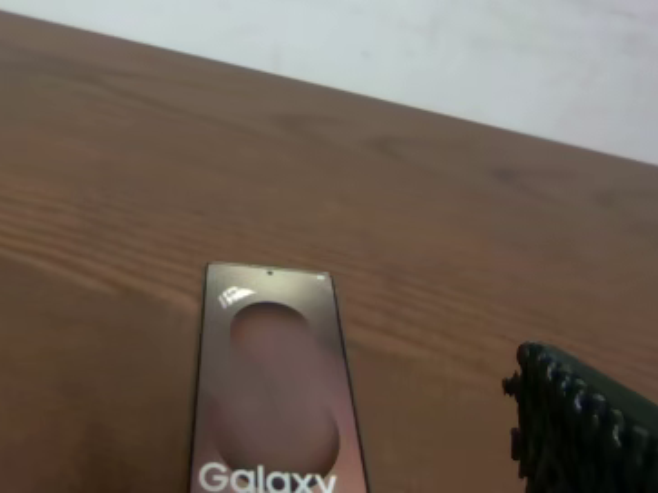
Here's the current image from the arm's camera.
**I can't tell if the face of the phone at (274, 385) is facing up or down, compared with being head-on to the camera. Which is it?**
Up.

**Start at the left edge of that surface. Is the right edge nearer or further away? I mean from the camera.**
Further away.

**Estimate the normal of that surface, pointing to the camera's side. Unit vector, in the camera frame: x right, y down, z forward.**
(0.21, -0.75, -0.63)

